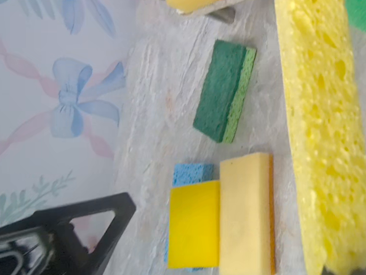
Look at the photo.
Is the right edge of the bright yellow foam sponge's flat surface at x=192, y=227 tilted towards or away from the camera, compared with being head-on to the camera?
Towards

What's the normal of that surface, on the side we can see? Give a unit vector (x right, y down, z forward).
[-0.75, -0.16, -0.64]

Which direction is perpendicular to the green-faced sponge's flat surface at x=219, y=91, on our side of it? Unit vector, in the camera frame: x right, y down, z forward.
[-0.88, -0.10, -0.47]

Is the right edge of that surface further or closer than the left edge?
Closer

